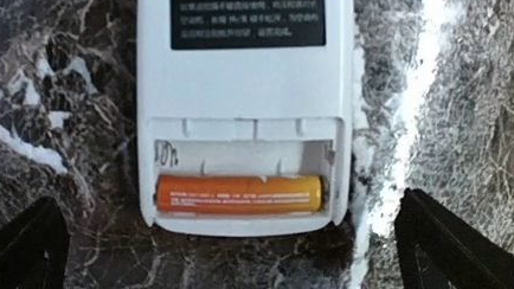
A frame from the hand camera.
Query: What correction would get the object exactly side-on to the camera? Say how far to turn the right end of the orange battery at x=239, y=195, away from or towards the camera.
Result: turn it 3 degrees towards the camera
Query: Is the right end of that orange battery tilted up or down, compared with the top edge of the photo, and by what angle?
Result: 1 degree down
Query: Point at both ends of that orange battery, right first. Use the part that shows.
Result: x=321, y=194 and x=156, y=192
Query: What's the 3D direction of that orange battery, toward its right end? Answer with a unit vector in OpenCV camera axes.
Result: [1.00, 0.01, 0.09]
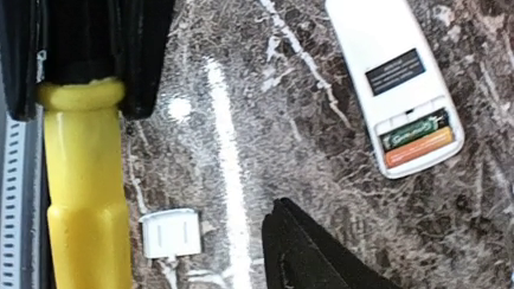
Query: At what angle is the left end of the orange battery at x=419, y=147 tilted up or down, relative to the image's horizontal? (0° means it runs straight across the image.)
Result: 23 degrees down
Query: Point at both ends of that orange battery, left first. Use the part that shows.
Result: x=385, y=161 and x=452, y=133
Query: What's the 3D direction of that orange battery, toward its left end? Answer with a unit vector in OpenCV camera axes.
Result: [-0.90, 0.29, 0.31]
